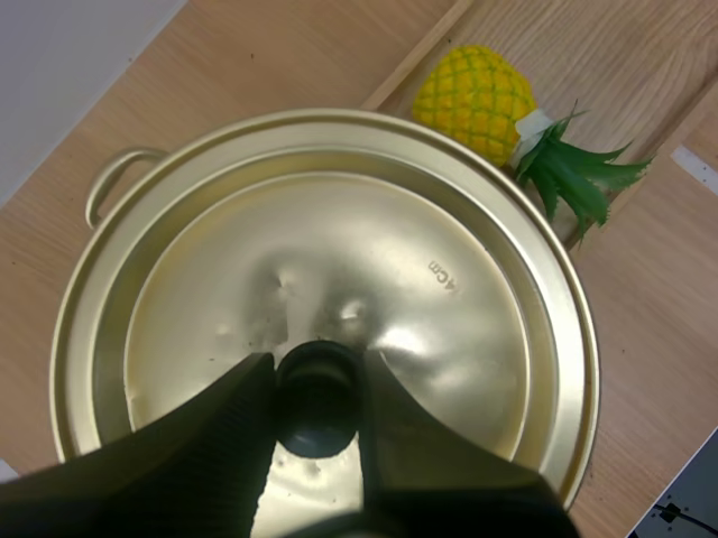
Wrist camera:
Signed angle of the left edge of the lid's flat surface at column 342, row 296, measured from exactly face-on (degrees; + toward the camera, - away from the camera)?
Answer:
-5
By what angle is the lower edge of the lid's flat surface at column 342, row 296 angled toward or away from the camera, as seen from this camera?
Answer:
5 degrees away.
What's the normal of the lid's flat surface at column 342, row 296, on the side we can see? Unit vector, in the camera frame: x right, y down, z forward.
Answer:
x=-0.04, y=0.02, z=-1.00
